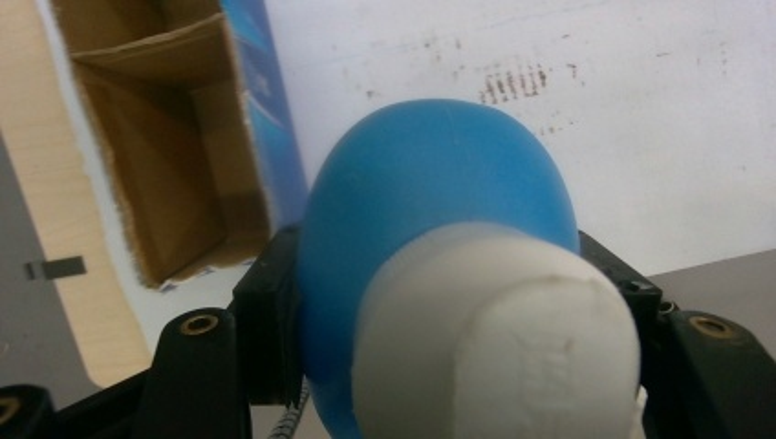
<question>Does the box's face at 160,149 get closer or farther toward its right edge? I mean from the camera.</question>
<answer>farther</answer>
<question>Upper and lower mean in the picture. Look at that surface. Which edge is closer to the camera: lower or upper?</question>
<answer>lower</answer>
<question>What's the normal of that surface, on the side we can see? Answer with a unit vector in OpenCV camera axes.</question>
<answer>(0.97, -0.23, -0.01)</answer>
